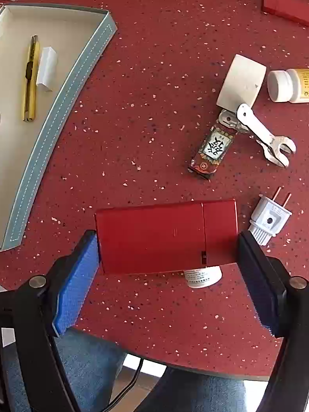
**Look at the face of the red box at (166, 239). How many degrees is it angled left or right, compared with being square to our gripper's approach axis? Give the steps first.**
Normal (right, down, forward): [-0.03, 0.06, -1.00]
Fingers: [0.05, -0.39, 0.92]
Result: Right by 1°

